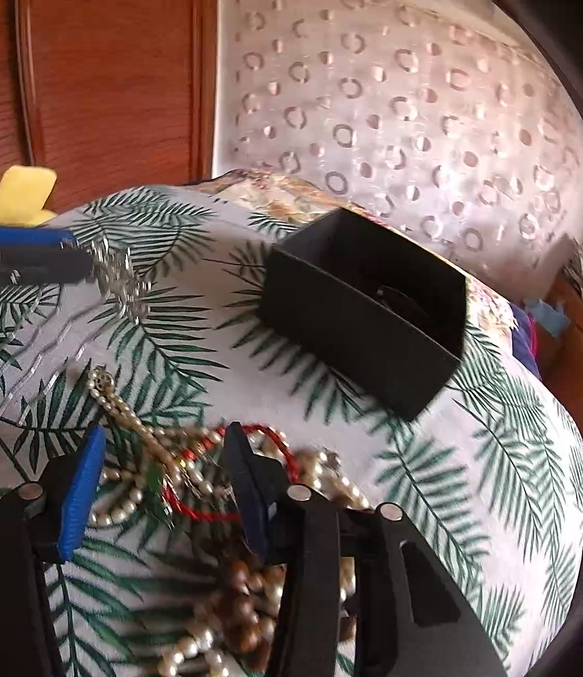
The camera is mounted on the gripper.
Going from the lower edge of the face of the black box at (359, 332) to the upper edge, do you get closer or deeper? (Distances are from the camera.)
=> Closer.
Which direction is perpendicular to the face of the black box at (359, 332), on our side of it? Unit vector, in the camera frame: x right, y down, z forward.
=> x=-0.50, y=0.50, z=-0.71
